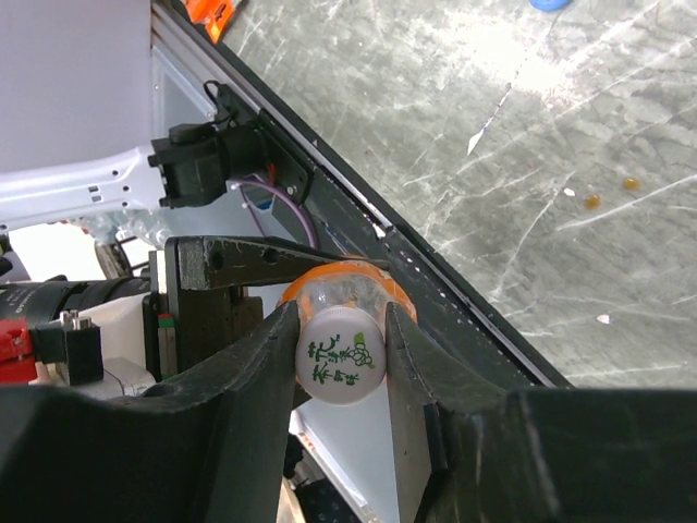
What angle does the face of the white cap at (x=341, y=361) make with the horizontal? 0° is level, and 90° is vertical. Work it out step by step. Normal (right, down, forward): [-0.02, 0.00, -1.00]
Up: [-0.70, 0.38, -0.61]
Result: 51 degrees
